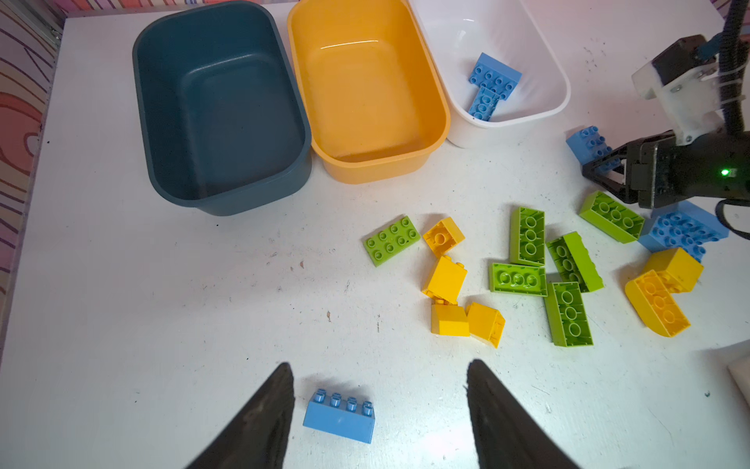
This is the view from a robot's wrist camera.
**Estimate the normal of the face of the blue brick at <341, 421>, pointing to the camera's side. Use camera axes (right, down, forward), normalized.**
x=0.03, y=-0.25, z=-0.97

